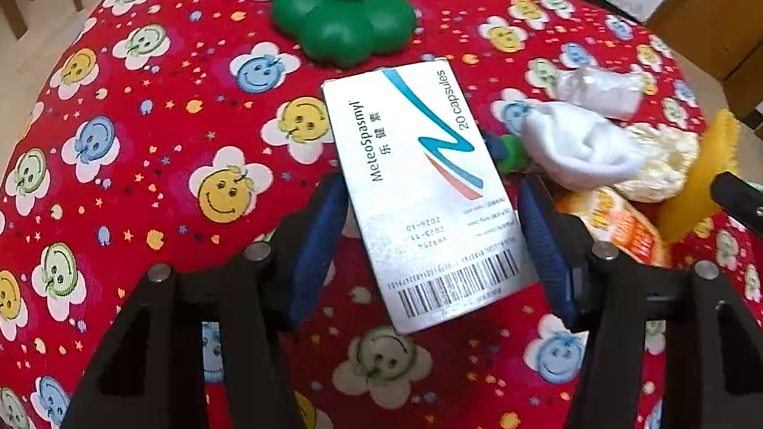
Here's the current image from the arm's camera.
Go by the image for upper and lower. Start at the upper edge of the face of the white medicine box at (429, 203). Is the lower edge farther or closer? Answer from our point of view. closer
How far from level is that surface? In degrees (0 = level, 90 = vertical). 10 degrees
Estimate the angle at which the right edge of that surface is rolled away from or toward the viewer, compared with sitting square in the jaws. away from the viewer by 10 degrees
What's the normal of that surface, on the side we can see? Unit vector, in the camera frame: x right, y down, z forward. x=0.05, y=-0.20, z=-0.98
